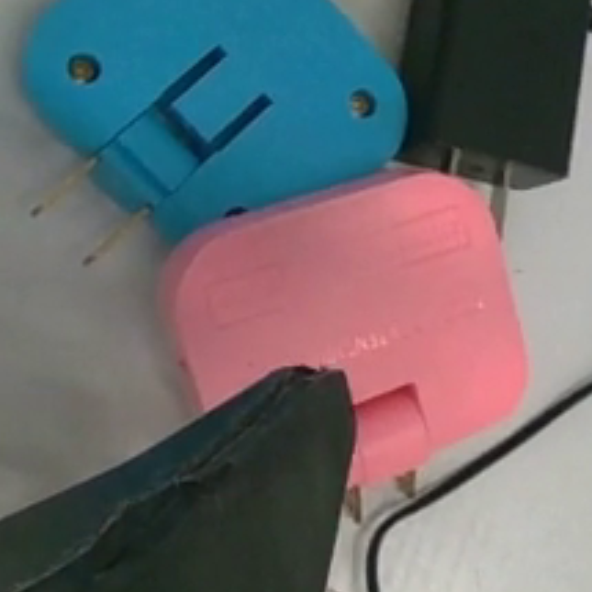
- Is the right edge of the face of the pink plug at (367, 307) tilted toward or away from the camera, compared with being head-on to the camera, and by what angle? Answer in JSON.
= {"direction": "away", "degrees": 13}
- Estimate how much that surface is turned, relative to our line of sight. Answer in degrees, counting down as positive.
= -2
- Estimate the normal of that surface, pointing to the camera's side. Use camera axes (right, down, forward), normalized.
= (0.16, -0.05, -0.99)
